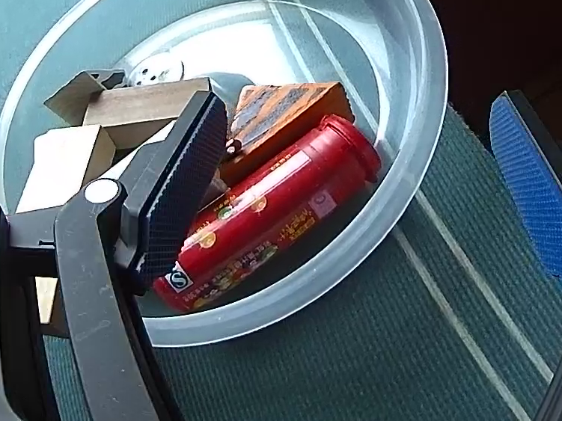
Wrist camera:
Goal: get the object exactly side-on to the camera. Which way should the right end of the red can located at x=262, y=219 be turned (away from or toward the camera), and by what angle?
Turn it away from the camera by 3°
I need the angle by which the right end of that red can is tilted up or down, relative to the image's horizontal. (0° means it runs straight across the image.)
Up by 39°
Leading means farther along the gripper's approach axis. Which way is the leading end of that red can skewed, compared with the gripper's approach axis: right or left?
Right
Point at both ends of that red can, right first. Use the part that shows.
x=362, y=134 and x=160, y=296
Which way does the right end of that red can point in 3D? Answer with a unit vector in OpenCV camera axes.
[0.76, -0.65, -0.01]
